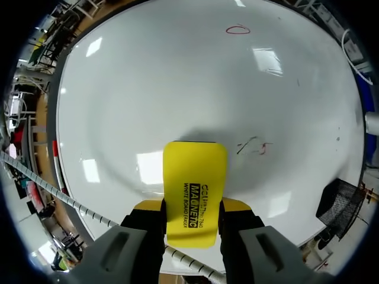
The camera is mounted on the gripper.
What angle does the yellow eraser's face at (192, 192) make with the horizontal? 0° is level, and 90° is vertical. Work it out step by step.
Normal (right, down, forward): (-0.05, -0.03, -1.00)
Up: (-0.10, 0.08, -0.99)
Result: 7°
